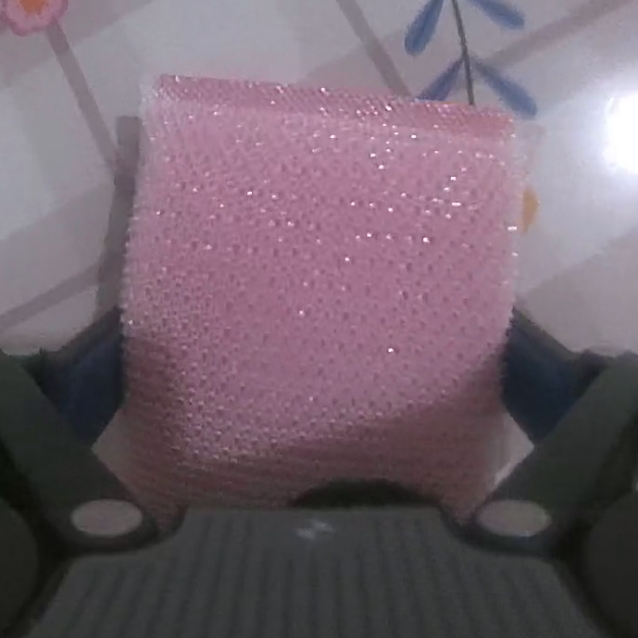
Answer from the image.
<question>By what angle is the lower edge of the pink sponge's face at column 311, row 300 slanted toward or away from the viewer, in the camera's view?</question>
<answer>Away from the viewer by 5 degrees.</answer>
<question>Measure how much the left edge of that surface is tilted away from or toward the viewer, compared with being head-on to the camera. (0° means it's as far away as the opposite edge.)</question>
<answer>Away from the viewer by 6 degrees.</answer>
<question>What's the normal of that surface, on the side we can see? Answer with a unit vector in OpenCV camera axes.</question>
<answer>x=-0.09, y=0.11, z=-0.99</answer>
